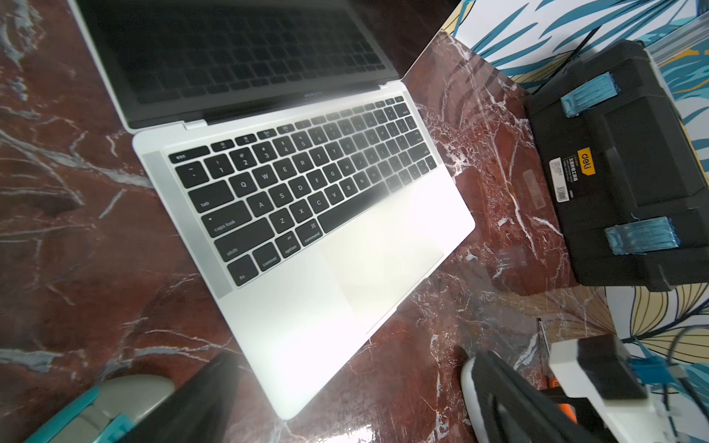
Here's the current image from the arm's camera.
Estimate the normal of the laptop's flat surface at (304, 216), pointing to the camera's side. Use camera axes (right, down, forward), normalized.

x=0.51, y=-0.25, z=-0.82

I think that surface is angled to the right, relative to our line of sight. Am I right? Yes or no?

Yes.

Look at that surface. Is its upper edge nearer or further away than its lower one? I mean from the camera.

Further away.

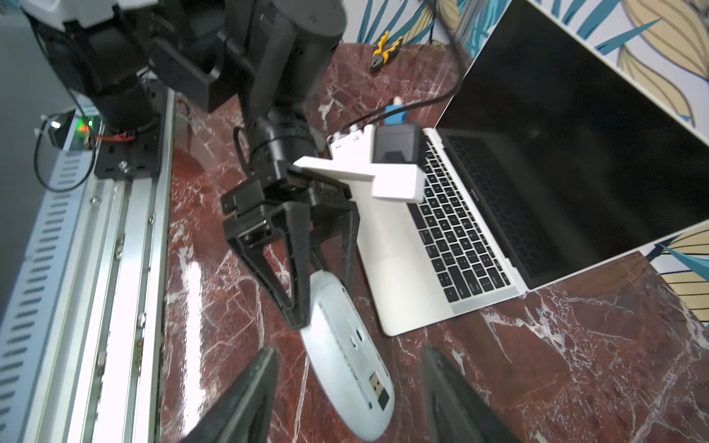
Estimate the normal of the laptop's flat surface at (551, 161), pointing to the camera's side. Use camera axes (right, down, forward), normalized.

x=-0.93, y=0.13, z=-0.34

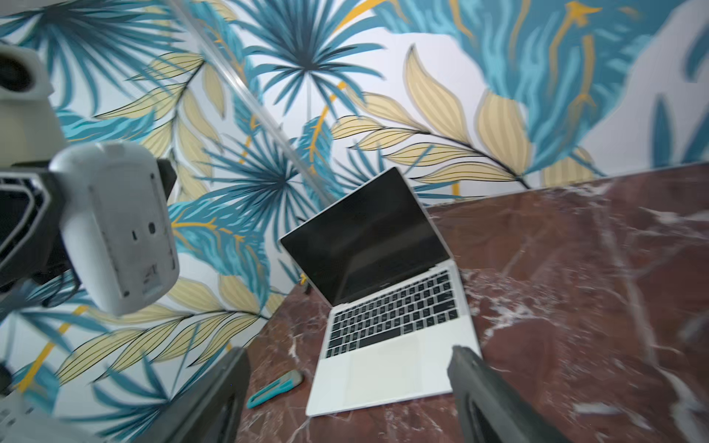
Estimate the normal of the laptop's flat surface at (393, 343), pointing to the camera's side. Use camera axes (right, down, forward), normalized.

x=-0.58, y=-0.73, z=-0.36

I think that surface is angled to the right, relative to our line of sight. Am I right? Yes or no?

No.

